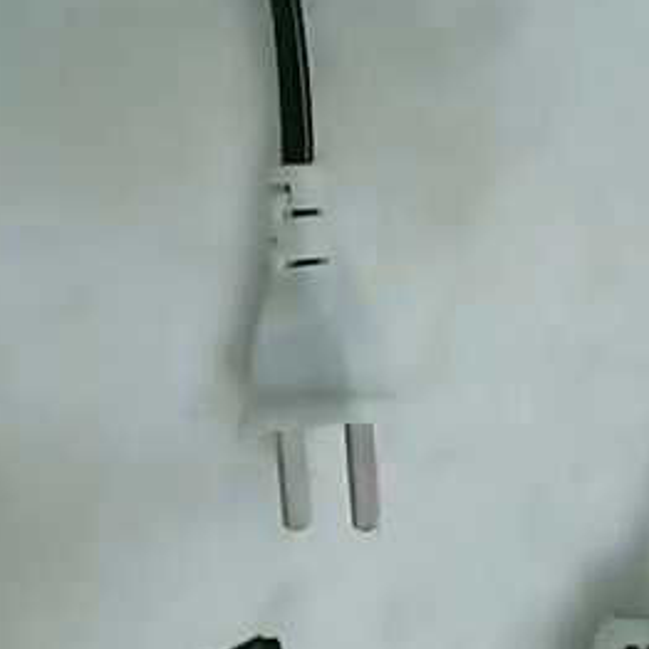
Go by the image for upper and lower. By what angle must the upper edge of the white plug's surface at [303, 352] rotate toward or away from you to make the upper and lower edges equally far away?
Turn it away from me by 14 deg
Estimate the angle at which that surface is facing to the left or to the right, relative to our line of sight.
Left by 4 deg
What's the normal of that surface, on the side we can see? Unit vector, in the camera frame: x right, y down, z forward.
x=-0.04, y=0.21, z=-0.98
